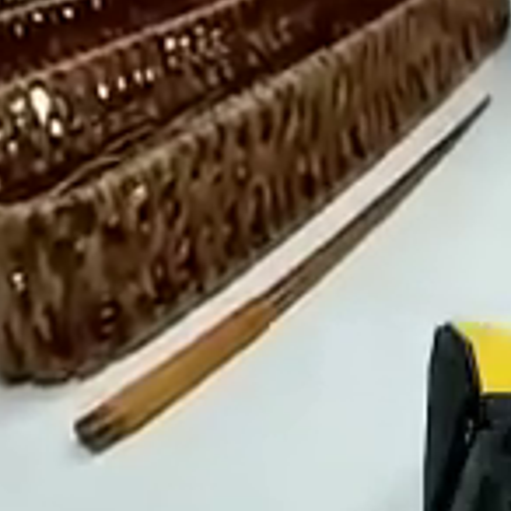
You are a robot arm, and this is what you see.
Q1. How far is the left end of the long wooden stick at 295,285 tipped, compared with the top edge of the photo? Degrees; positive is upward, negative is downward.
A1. -40

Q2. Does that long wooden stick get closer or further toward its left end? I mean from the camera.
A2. Closer

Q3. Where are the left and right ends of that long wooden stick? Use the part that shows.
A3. 80,442 and 487,101

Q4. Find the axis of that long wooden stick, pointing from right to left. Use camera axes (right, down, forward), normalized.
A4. (-0.61, 0.45, -0.66)

